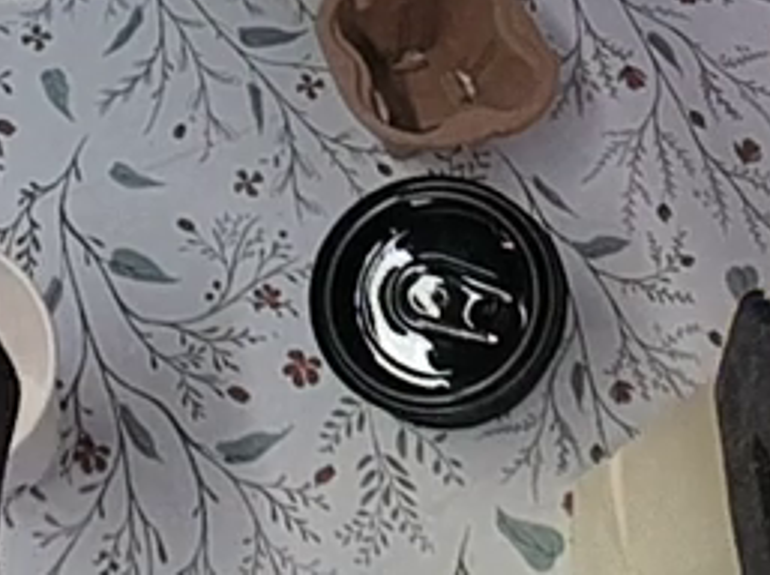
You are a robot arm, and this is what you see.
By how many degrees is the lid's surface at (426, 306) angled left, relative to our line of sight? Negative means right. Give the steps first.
Normal (right, down, forward): x=-0.16, y=-0.21, z=-0.96
Result: 7
